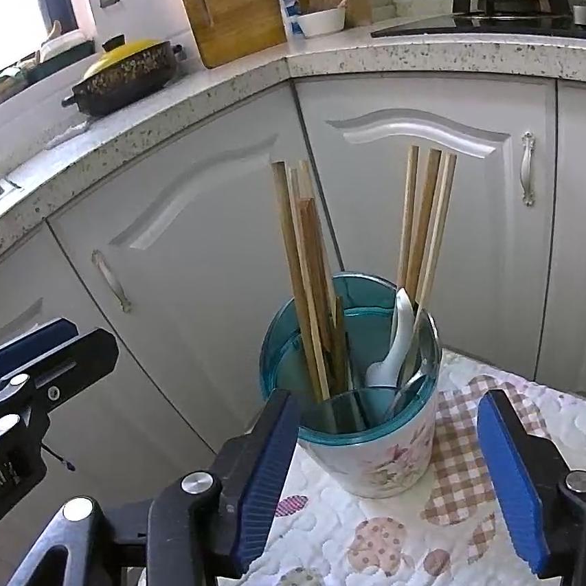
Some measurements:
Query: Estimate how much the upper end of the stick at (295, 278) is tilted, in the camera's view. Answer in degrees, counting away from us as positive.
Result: -14
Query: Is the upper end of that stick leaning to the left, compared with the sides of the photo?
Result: yep
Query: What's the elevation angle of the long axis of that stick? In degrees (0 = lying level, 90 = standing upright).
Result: 67 degrees
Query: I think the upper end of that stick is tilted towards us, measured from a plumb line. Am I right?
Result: nope
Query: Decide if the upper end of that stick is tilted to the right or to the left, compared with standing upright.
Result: right
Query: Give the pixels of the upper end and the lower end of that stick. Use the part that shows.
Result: (278, 161) and (317, 395)
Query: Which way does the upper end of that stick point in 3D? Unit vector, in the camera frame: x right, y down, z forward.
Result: (-0.17, -0.95, -0.26)
